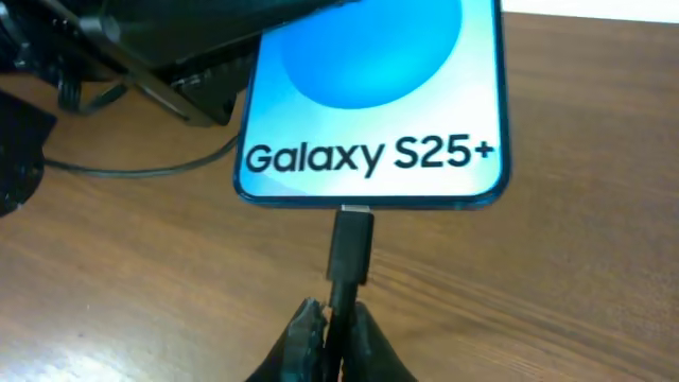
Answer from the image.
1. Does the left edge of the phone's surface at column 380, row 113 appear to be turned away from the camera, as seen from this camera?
yes
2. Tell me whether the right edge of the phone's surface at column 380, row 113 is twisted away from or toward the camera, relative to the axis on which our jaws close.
toward
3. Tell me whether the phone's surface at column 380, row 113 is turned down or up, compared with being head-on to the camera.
up
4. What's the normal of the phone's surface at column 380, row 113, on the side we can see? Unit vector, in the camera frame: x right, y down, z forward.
(-0.28, -0.25, -0.93)
